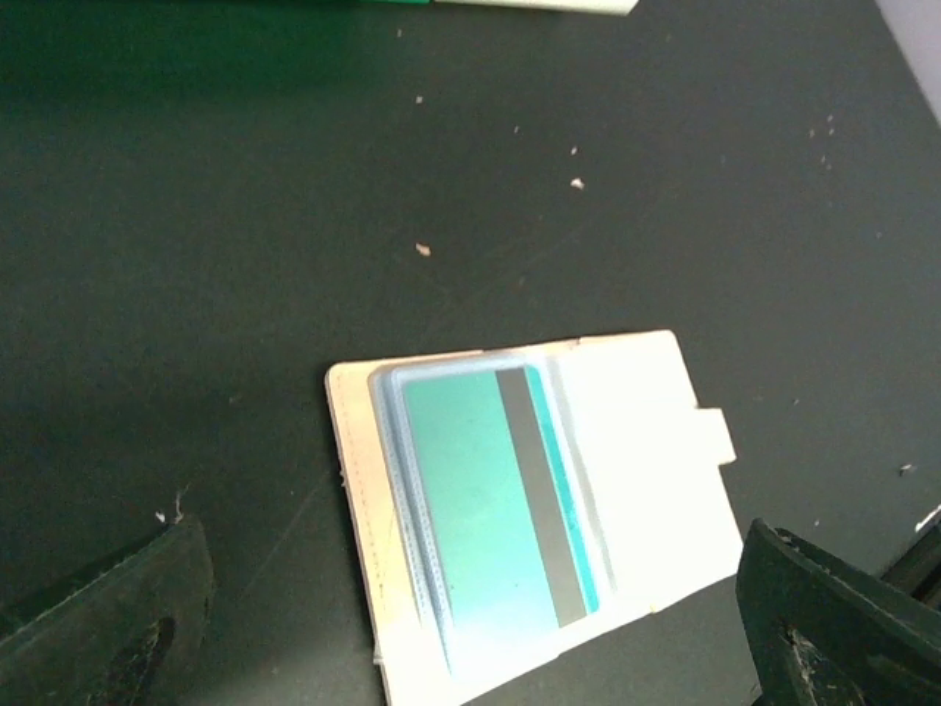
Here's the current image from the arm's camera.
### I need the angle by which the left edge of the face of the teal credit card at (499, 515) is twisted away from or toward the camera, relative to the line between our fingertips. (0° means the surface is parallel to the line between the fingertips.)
29 degrees toward the camera.

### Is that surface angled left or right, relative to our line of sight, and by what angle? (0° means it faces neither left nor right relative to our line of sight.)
31 degrees right.

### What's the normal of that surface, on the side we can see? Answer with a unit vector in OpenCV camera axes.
[0.48, -0.29, -0.83]

